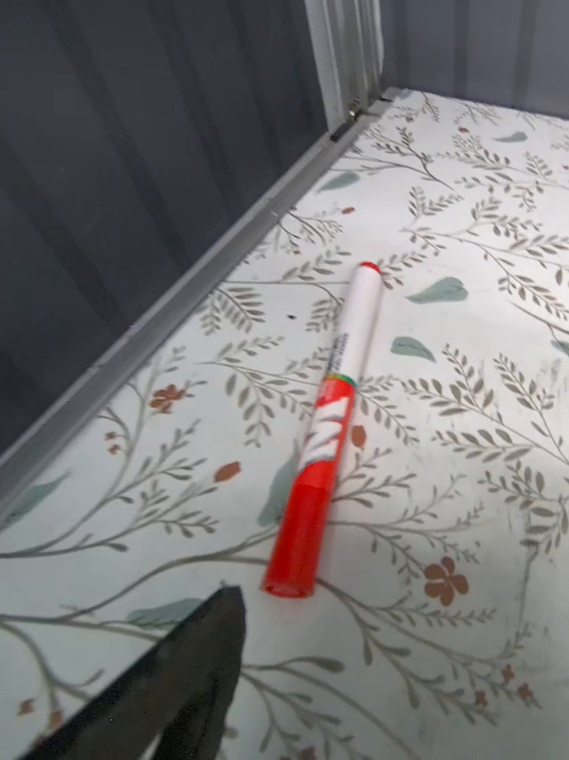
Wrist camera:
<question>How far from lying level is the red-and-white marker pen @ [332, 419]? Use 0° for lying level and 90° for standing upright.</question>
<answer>1 deg</answer>
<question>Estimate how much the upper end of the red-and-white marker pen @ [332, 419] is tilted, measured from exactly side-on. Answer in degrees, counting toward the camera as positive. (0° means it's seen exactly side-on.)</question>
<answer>-33</answer>
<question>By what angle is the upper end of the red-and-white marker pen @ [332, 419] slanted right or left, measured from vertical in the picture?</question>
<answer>right by 15 deg</answer>
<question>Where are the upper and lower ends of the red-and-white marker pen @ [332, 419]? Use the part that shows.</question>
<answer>[373, 263] and [286, 598]</answer>
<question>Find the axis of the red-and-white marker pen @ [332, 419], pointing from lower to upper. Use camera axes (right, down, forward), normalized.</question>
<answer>x=0.28, y=-0.80, z=0.53</answer>
